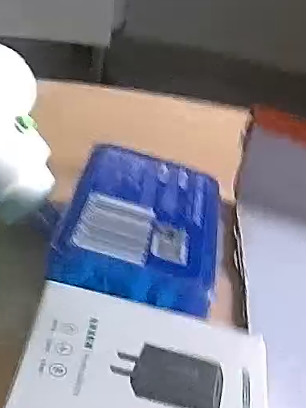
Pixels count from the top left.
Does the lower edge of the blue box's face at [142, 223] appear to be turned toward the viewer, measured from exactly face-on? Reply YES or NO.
YES
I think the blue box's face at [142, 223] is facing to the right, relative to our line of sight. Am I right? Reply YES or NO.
YES
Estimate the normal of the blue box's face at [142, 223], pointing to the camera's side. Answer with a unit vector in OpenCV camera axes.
(0.27, -0.80, -0.53)
